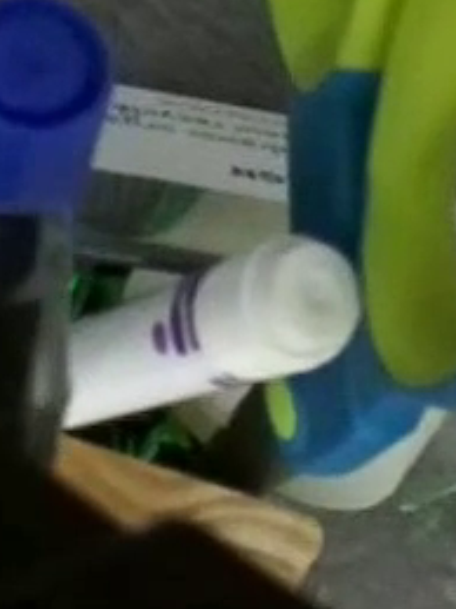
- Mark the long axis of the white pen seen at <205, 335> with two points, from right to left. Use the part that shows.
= <356, 281> and <52, 389>
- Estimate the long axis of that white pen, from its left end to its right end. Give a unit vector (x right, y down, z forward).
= [0.60, -0.22, -0.77]
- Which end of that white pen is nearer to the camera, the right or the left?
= right
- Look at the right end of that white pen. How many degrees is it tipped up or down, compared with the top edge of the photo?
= up by 20 degrees
